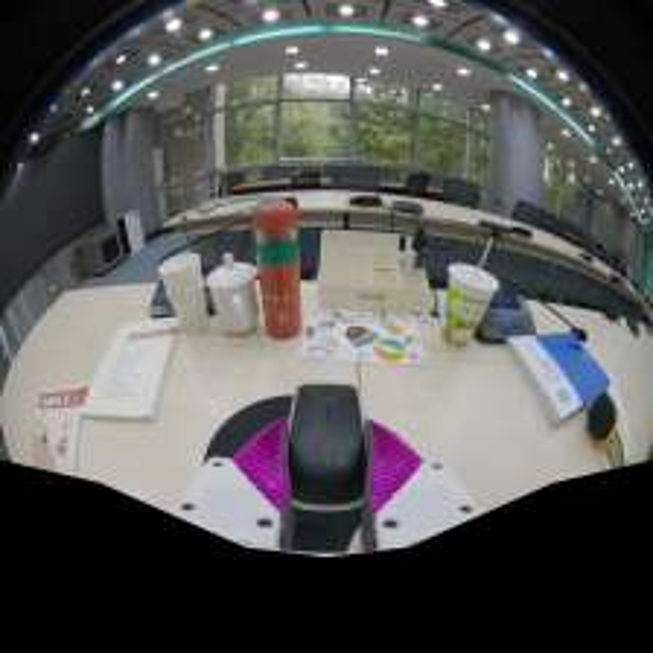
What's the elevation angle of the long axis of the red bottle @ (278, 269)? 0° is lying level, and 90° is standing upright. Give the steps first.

Ends: upper (274, 202); lower (284, 337)
Axis, lower to upper (right, down, forward): x=0.01, y=-0.83, z=-0.55
Up: x=0.00, y=-0.79, z=-0.61
Result: 86 deg.

